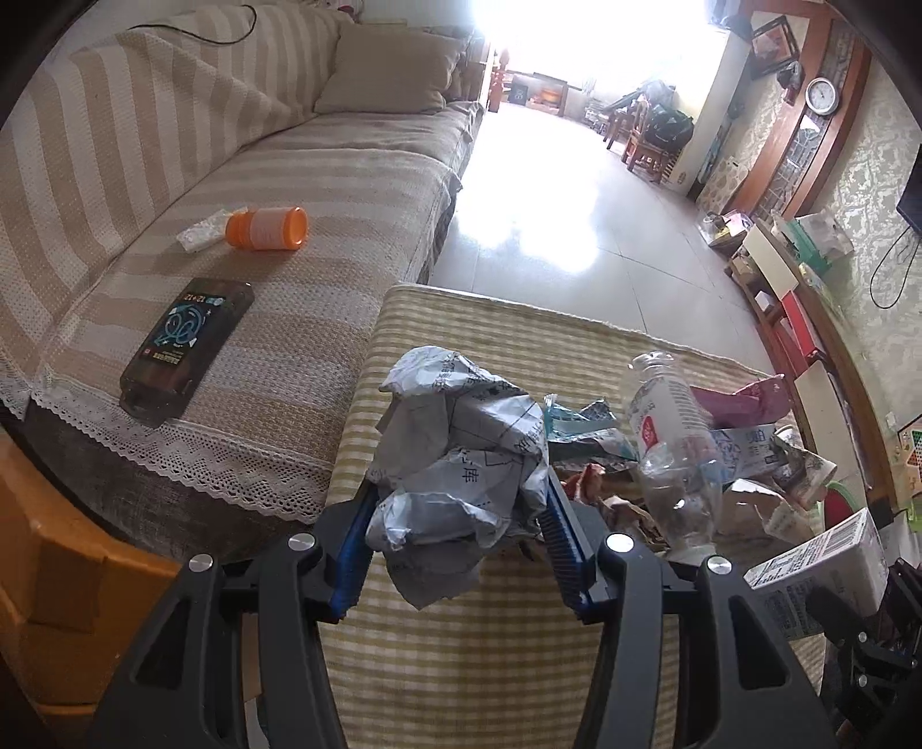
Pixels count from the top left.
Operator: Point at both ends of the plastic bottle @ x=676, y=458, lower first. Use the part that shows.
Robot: x=694, y=565 and x=645, y=353
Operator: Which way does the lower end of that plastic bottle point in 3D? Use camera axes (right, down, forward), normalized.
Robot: x=-0.01, y=0.81, z=-0.58
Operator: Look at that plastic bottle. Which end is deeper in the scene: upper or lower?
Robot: The upper end
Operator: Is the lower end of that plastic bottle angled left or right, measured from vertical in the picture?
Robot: Right
